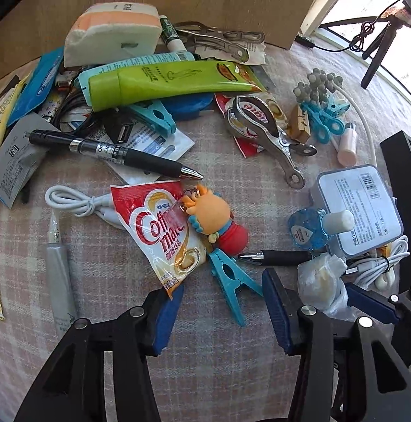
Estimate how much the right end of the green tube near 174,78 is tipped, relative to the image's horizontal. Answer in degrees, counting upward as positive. 6
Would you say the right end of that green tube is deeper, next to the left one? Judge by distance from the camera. yes
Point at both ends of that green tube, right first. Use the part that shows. 261,77 and 89,96
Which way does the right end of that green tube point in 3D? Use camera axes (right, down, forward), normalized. [0.78, -0.42, 0.46]
